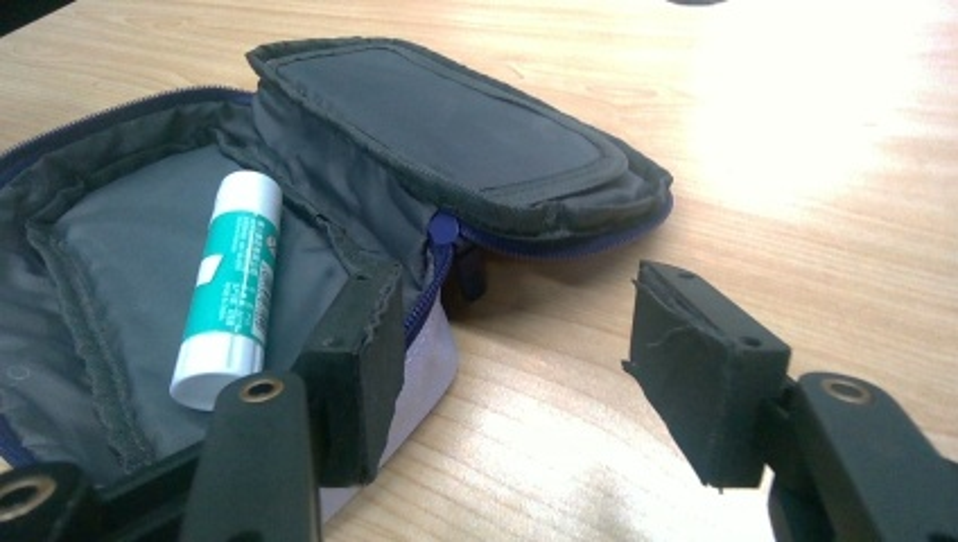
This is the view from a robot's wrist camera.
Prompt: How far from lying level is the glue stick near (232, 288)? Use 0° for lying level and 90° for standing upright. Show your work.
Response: Ends: lower (210, 409); upper (253, 171)
Axis, upper to lower (right, down, forward): (0.18, 0.76, -0.63)
Up: (-0.12, -0.63, -0.77)
Result: 1 degree

